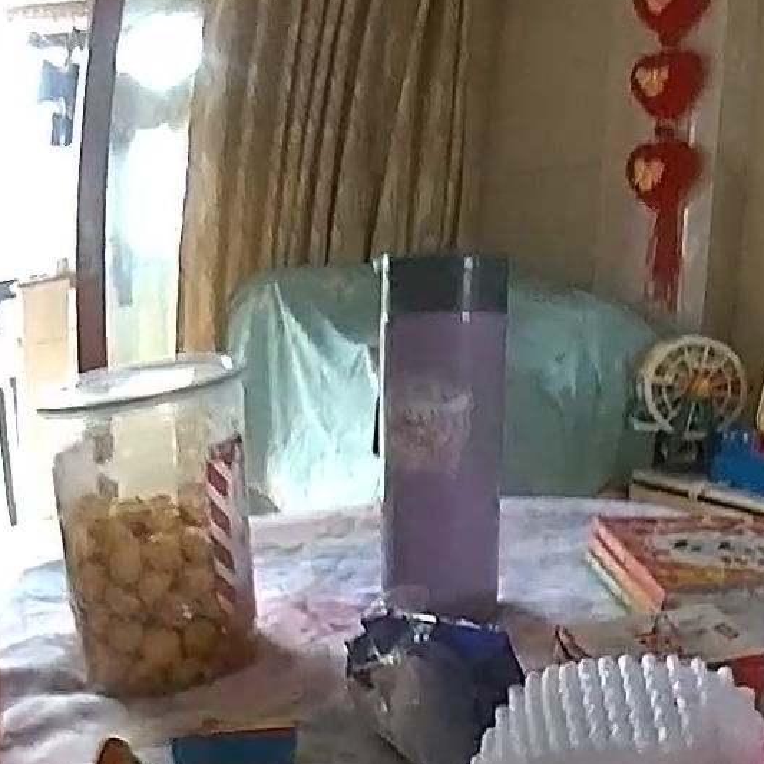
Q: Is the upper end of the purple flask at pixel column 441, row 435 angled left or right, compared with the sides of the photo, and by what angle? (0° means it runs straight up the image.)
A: right by 3°
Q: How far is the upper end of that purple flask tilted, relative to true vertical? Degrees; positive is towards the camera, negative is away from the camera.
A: -4
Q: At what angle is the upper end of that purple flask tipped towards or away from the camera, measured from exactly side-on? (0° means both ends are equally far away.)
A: towards by 6°
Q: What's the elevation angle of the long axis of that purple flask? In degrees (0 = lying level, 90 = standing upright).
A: 85°
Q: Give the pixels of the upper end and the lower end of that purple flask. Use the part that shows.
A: column 453, row 252 and column 435, row 620
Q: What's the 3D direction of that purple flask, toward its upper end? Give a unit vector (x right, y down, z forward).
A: x=0.01, y=-1.00, z=-0.03
